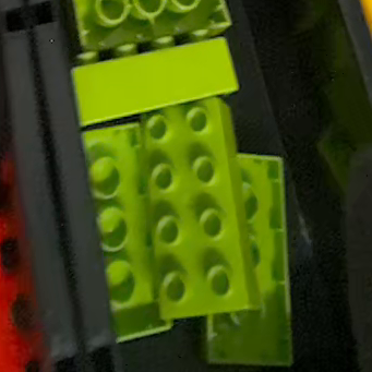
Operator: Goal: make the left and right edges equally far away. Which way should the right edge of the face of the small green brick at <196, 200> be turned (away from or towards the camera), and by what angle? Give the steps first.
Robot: Normal (right, down, forward): [-0.21, -0.10, -0.97]
Result: turn it 11 degrees away from the camera
